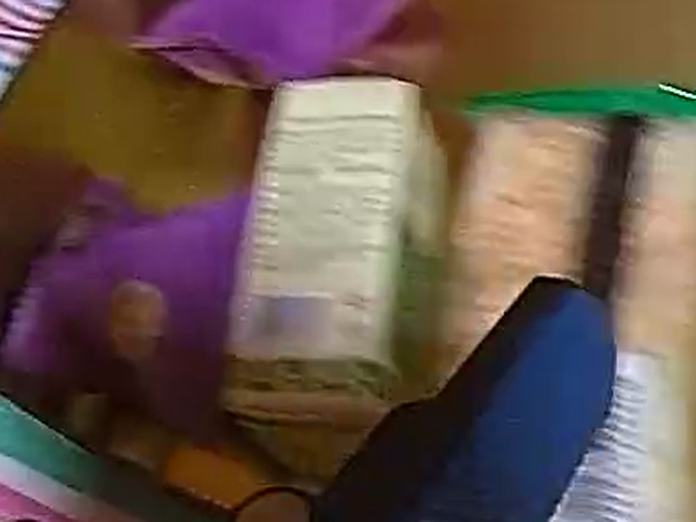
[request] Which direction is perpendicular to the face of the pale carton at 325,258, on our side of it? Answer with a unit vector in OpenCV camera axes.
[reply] x=-0.32, y=-0.51, z=-0.80
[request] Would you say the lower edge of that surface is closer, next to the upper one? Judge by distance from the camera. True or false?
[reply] true
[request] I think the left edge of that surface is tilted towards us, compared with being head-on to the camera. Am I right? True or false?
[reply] false
